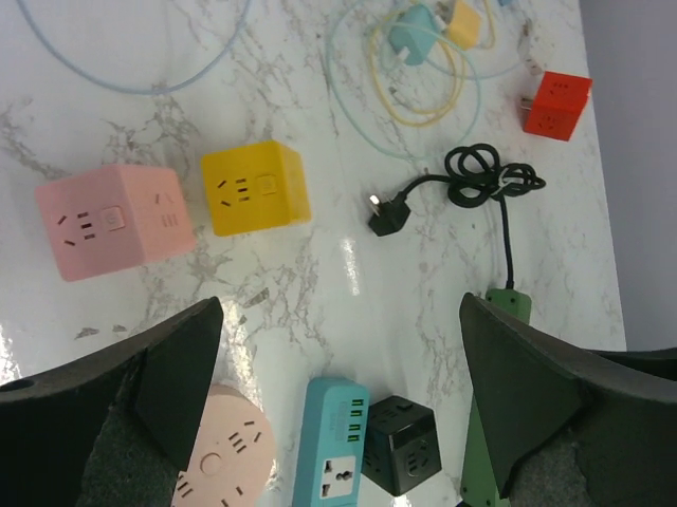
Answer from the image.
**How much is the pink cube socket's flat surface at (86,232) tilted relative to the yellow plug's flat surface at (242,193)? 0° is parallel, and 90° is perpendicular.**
6°.

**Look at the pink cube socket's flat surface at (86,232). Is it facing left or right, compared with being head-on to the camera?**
Left.

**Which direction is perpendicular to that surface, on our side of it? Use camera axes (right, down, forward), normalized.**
(-0.08, 0.11, -0.99)

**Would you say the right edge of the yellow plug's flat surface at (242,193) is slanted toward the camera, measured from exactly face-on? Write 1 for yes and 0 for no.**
1

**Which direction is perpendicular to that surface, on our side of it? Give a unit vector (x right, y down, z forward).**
(-0.18, 0.11, -0.98)

